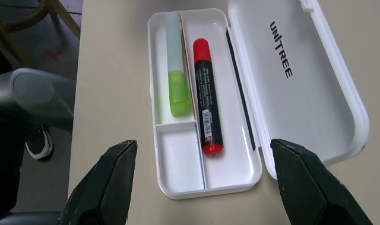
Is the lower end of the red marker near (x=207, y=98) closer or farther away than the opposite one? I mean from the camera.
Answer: Closer
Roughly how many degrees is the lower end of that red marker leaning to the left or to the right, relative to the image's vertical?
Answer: 7 degrees to the right
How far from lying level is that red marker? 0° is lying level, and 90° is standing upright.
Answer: 1 degree
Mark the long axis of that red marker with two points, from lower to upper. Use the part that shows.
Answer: (x=213, y=155) and (x=200, y=38)
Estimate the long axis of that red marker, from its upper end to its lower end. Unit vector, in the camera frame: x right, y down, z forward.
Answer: (0.07, 0.88, -0.47)
